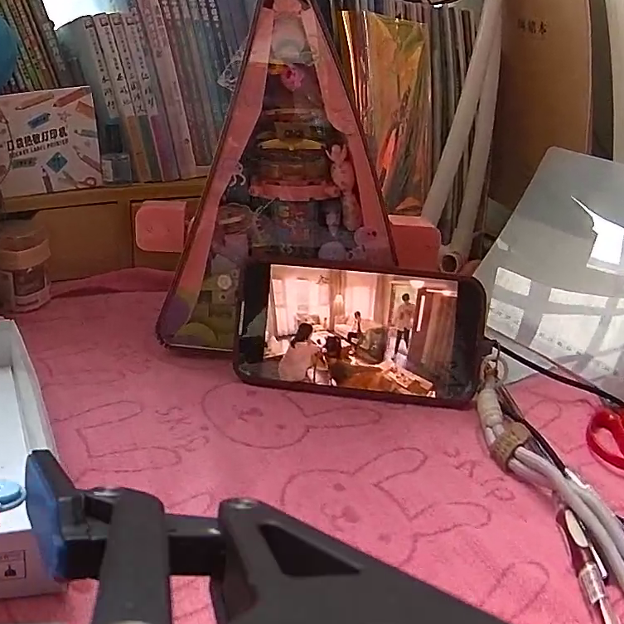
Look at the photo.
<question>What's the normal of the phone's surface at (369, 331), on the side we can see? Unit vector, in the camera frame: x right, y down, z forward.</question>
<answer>x=-0.02, y=-0.01, z=-1.00</answer>
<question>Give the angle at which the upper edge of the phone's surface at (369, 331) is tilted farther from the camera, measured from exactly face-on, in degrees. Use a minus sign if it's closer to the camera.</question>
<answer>-1</answer>
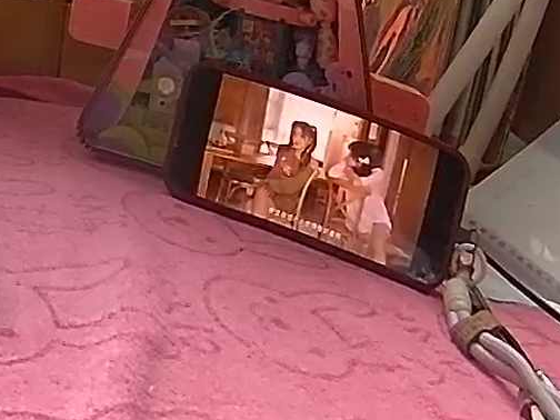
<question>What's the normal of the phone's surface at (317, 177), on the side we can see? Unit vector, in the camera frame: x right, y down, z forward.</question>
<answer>x=0.00, y=-0.10, z=-1.00</answer>
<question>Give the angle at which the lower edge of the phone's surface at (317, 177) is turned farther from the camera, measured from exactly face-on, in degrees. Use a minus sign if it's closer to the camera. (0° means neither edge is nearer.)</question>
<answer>-8</answer>
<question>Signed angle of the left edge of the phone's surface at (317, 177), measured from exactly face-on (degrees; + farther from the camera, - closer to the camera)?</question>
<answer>-3</answer>
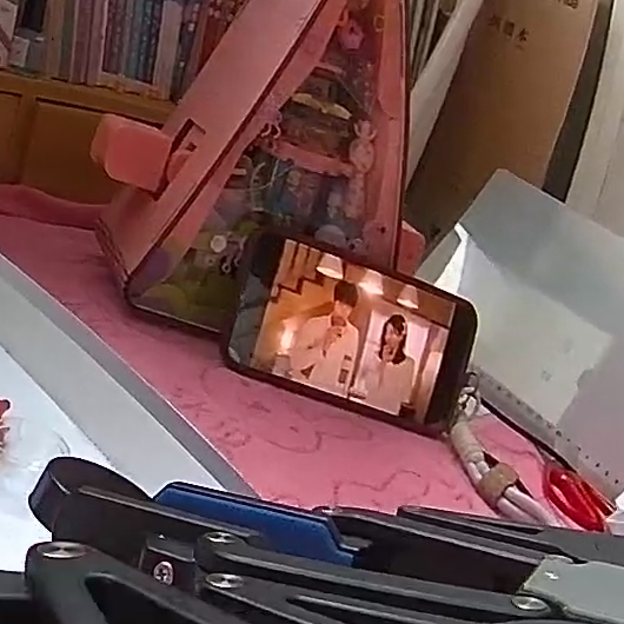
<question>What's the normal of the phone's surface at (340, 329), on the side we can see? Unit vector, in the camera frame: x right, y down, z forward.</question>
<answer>x=0.40, y=0.05, z=-0.92</answer>
